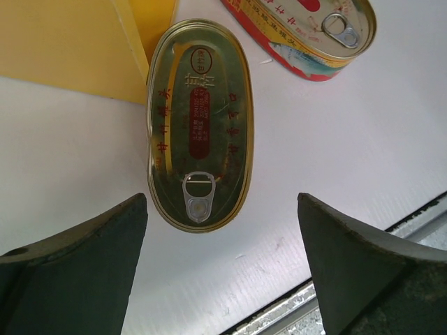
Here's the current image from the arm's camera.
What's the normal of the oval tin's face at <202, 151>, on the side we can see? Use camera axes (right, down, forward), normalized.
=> (0.12, -0.16, -0.98)
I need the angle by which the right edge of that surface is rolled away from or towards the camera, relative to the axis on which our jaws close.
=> Away by 8 degrees.
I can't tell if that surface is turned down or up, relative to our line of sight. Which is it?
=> Up.
